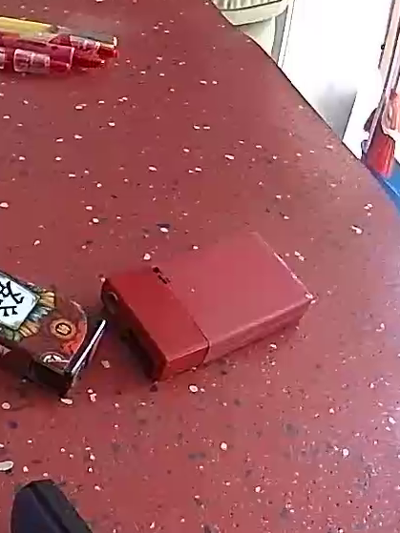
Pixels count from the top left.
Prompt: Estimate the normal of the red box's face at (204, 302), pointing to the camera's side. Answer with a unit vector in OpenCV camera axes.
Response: x=0.32, y=-0.71, z=-0.63

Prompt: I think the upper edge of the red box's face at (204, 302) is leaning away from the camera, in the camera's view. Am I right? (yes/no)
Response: yes

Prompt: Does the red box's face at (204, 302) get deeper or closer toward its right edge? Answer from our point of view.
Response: deeper

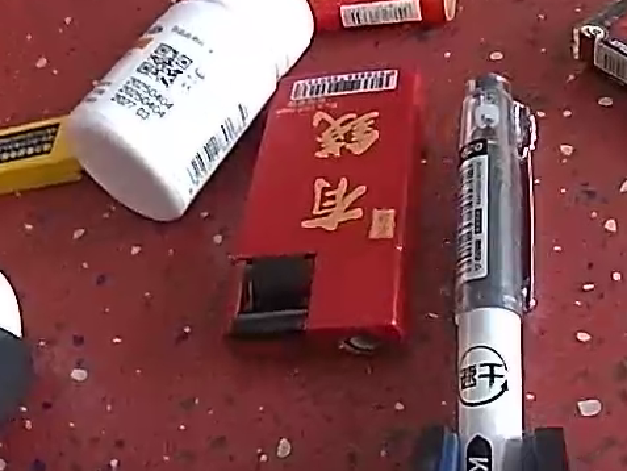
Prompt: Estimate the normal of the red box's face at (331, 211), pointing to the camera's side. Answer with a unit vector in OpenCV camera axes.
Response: x=-0.28, y=-0.59, z=-0.76

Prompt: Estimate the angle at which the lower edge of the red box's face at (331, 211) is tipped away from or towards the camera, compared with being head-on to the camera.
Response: towards by 39 deg

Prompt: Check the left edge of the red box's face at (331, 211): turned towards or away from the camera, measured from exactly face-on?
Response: away

